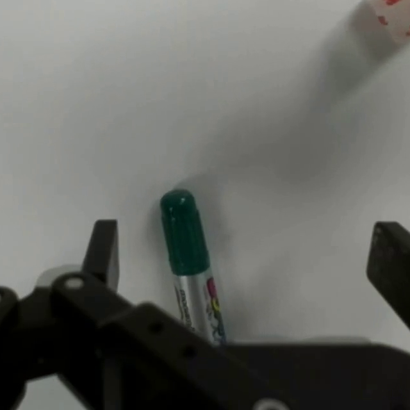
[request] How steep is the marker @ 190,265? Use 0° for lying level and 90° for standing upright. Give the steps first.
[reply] Ends: lower 206,346; upper 175,189
Axis, upper to lower (right, down, forward): (0.18, 0.95, 0.25)
Up: (0.08, 0.30, -0.95)
Result: 4 degrees
